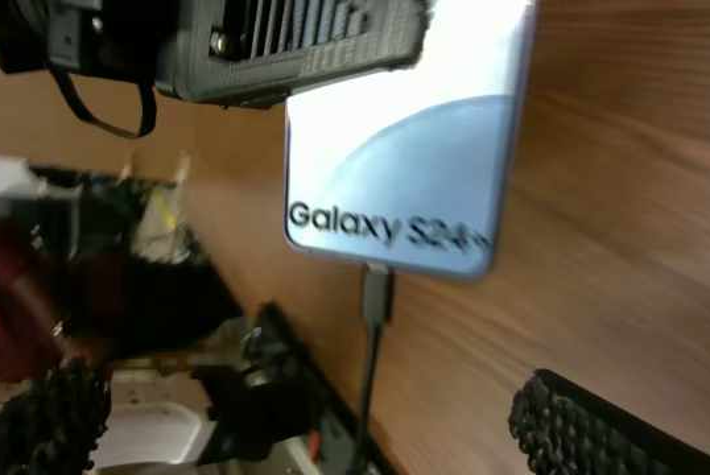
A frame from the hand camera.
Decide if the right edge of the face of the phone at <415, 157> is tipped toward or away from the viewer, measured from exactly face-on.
toward the viewer
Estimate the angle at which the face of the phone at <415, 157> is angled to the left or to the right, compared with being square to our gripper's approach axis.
to the left by 24°
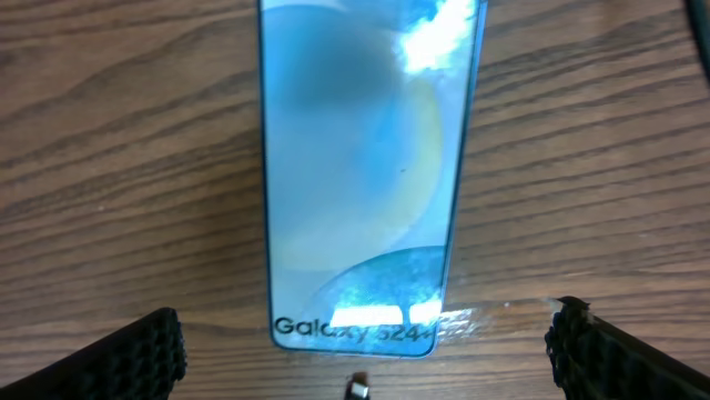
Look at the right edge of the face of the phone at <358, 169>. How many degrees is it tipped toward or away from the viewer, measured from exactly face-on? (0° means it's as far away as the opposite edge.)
toward the viewer by 1°
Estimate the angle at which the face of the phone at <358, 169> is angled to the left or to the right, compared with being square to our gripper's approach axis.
to the left by 2°
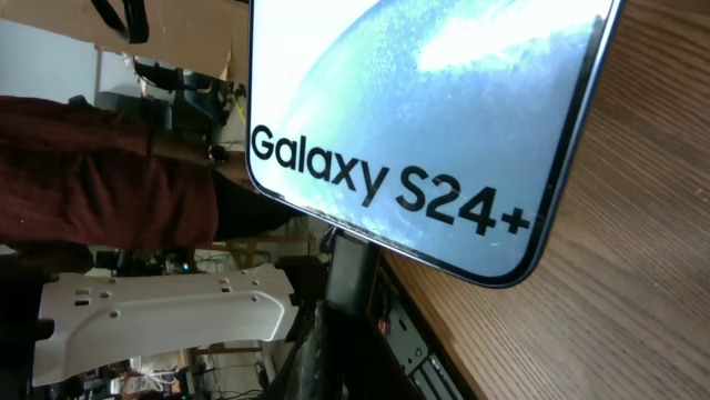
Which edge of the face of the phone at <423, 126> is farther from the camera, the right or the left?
the left edge
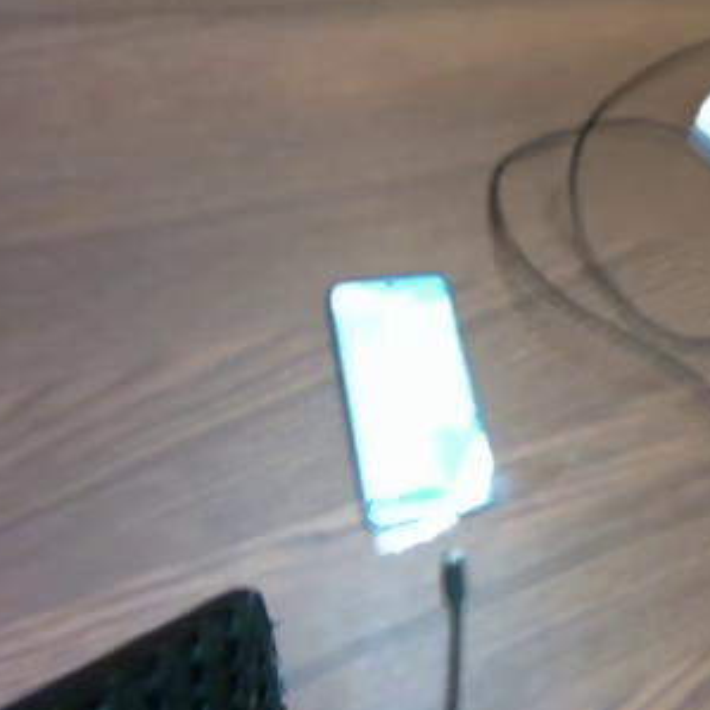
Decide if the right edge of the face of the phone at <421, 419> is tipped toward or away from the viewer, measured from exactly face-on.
away from the viewer
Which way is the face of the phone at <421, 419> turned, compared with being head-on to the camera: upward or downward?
upward
